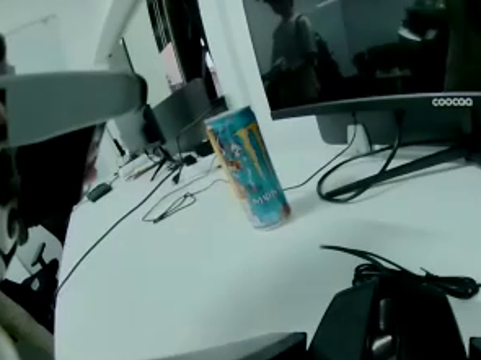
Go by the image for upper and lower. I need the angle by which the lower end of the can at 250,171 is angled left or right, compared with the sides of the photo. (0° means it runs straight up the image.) 25 degrees right
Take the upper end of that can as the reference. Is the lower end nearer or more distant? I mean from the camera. more distant
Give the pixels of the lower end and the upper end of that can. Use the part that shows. 276,225 and 225,112
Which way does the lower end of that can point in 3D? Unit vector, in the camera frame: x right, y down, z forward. [0.42, 0.87, 0.27]
